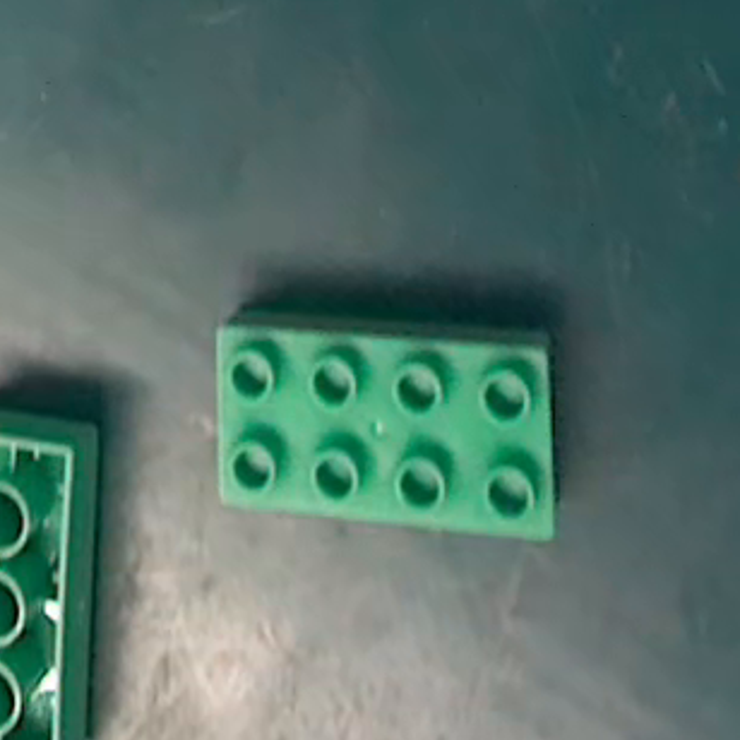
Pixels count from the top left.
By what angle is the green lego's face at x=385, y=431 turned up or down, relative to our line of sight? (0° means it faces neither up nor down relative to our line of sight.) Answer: 11 deg down
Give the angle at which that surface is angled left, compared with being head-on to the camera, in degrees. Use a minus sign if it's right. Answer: 6
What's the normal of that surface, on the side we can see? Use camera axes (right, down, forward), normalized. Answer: (-0.11, 0.16, -0.98)
